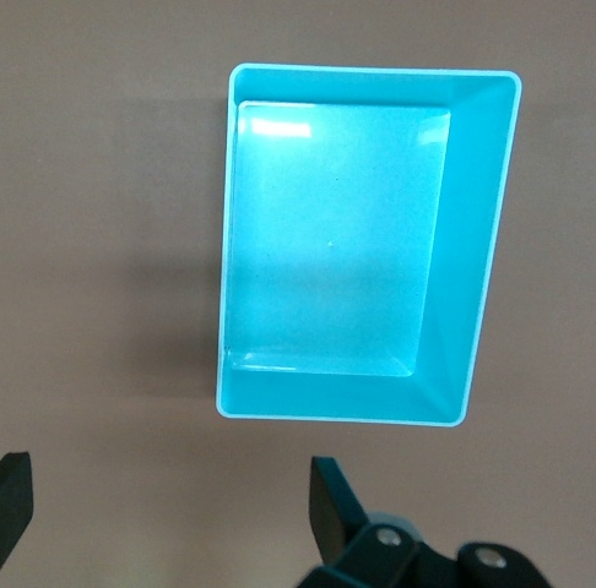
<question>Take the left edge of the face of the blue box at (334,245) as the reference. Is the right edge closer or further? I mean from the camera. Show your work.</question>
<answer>Normal (right, down, forward): x=0.15, y=0.21, z=-0.97
Result: Further.</answer>
